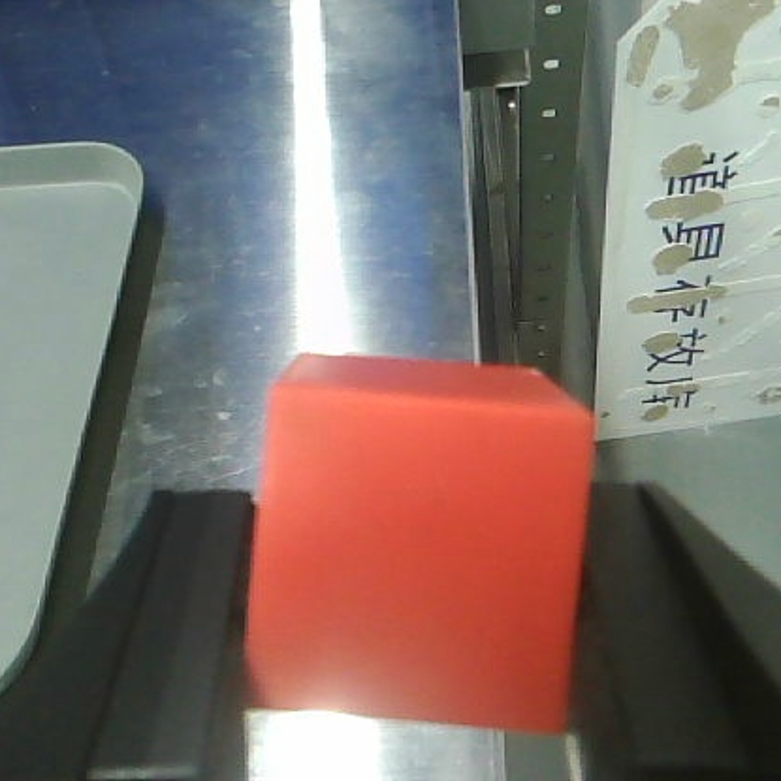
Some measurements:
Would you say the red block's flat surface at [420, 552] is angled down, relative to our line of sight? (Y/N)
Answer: Y
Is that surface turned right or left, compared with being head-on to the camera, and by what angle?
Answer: right by 2°
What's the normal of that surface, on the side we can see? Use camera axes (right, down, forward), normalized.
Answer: [-0.01, 0.14, -0.99]
